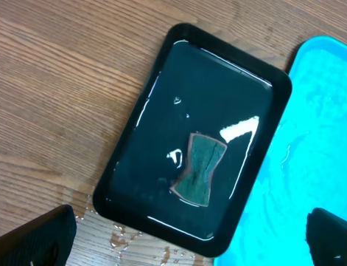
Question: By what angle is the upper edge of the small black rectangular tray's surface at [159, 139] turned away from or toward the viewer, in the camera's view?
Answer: 0 deg.

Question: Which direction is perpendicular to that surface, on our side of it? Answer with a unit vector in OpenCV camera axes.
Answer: (0.06, -0.02, -1.00)

